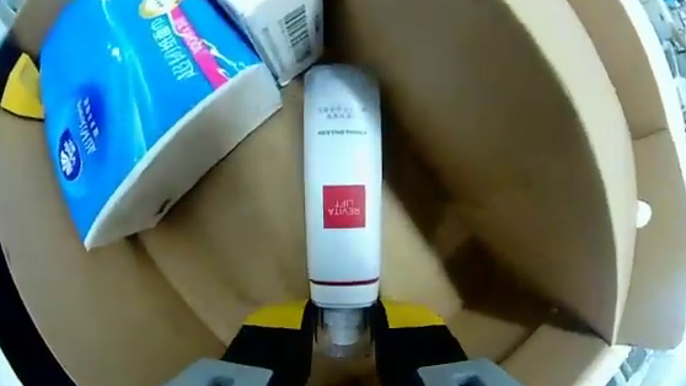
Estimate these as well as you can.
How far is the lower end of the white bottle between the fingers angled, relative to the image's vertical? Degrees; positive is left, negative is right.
0
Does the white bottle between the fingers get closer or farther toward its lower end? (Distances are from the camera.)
Farther.
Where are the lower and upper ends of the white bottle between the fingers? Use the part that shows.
x=342, y=347 and x=342, y=65
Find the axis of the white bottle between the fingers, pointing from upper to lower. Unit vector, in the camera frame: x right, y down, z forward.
x=0.00, y=1.00, z=0.08
